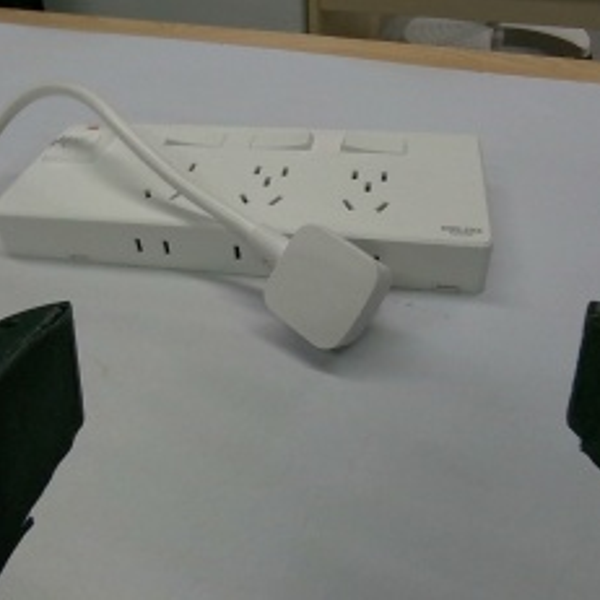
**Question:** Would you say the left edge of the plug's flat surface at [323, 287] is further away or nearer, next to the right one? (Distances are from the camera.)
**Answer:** further away

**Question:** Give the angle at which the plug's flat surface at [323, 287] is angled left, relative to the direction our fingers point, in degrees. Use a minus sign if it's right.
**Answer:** 31

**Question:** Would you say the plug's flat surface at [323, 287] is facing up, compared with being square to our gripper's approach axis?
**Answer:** yes

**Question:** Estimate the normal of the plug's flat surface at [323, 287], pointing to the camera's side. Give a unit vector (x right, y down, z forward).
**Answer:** (-0.45, 0.05, -0.89)

